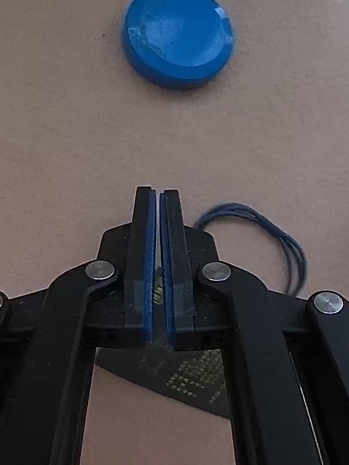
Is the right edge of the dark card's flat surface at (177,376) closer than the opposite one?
No
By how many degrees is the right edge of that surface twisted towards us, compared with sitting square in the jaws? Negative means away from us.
-11
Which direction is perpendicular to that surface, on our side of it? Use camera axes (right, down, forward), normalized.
(0.25, 0.04, -0.97)
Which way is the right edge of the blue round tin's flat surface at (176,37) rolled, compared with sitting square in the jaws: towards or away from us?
Away from us
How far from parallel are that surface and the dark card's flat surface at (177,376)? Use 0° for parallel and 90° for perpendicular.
1 degree
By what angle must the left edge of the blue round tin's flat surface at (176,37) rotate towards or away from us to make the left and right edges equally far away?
Turn it away from us by 17 degrees
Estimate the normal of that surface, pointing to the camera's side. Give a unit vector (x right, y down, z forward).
(0.26, 0.05, -0.96)
